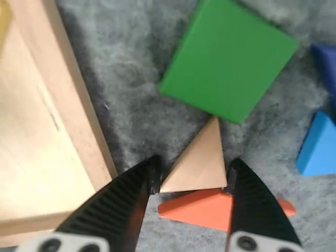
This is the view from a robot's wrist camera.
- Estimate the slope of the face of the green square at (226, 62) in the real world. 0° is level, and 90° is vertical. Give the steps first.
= Normal (right, down, forward): x=0.02, y=0.54, z=-0.84
Up: x=0.05, y=0.55, z=-0.83
Result: 2°
